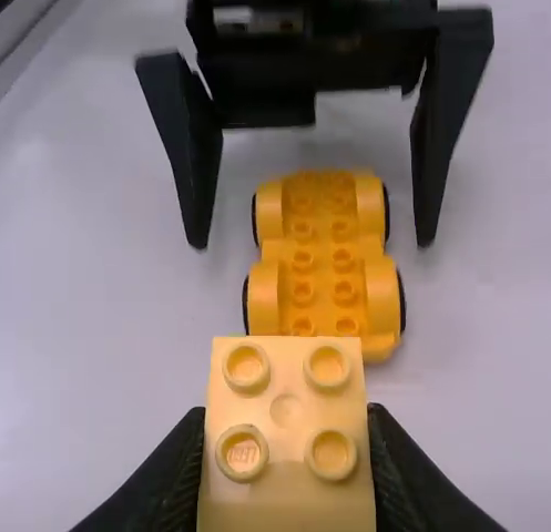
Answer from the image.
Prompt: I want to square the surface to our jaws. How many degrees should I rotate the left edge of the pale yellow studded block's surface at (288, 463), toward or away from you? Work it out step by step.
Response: Normal (right, down, forward): x=-0.03, y=-0.44, z=-0.90
Line between the fingertips: x=1.00, y=-0.01, z=-0.03
Result: 0 degrees

